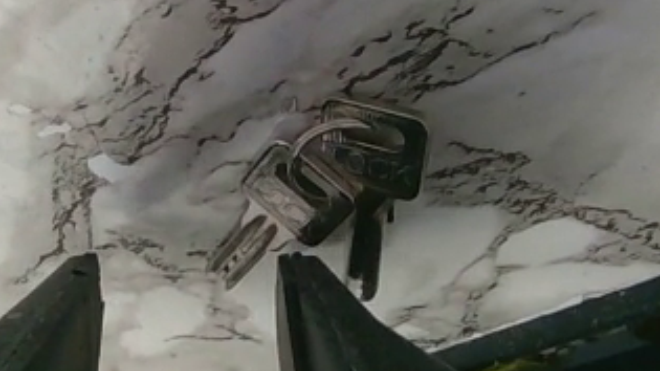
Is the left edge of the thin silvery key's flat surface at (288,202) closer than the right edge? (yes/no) No
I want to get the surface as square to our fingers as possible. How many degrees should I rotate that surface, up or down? Turn it 12 degrees down
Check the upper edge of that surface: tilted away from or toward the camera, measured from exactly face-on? Toward
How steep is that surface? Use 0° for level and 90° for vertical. 11 degrees
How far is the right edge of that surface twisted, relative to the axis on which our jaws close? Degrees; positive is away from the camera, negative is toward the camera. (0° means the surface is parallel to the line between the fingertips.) -22
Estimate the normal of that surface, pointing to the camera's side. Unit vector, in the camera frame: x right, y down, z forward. (-0.27, 0.59, -0.76)
